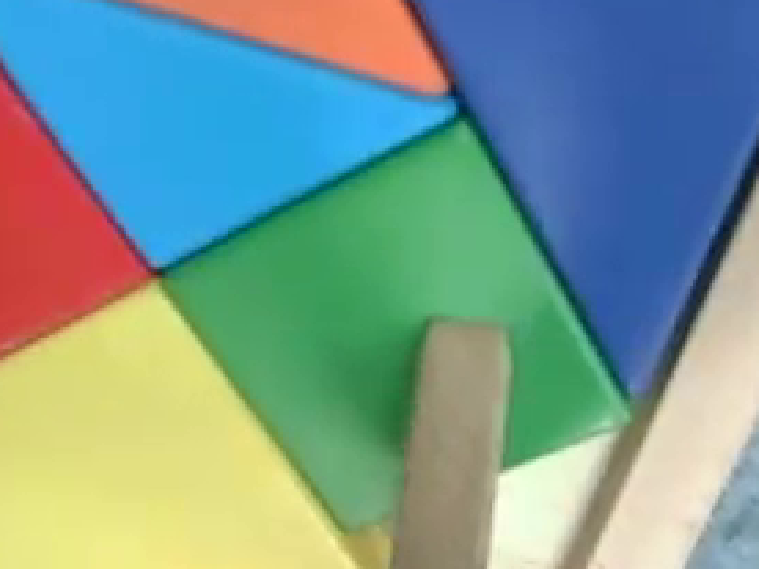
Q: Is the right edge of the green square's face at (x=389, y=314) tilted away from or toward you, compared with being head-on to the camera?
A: Toward
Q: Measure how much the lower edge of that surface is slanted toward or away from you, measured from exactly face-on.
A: Away by 29 deg
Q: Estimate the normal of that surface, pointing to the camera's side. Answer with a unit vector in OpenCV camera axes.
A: x=-0.16, y=0.45, z=-0.88
